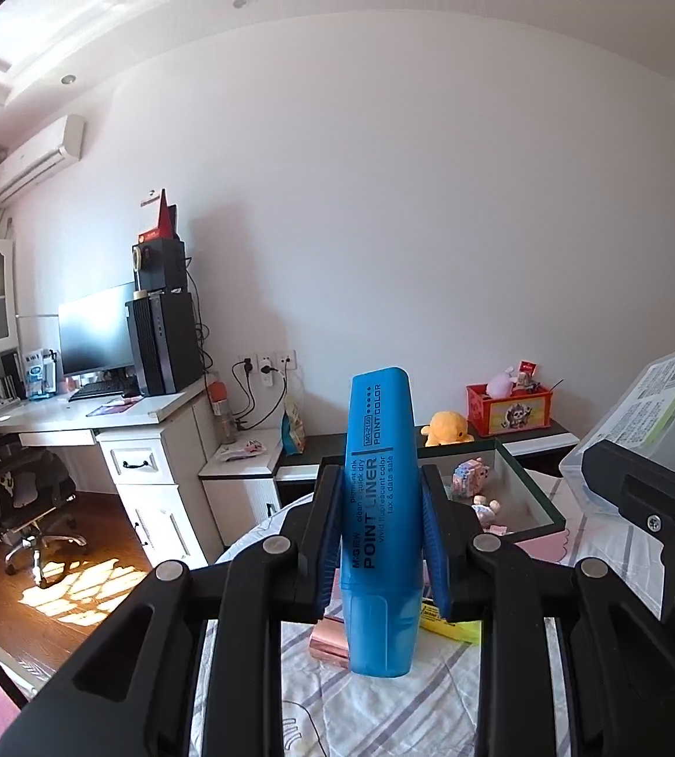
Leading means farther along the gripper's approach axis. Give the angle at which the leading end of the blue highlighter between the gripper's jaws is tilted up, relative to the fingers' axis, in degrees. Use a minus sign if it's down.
43

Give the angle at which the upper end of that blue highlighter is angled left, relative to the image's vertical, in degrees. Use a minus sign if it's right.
-1

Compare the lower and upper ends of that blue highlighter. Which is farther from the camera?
upper

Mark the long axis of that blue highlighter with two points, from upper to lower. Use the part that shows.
[383, 367] and [380, 677]

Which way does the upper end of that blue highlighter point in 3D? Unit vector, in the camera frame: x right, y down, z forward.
x=0.07, y=-0.84, z=0.54

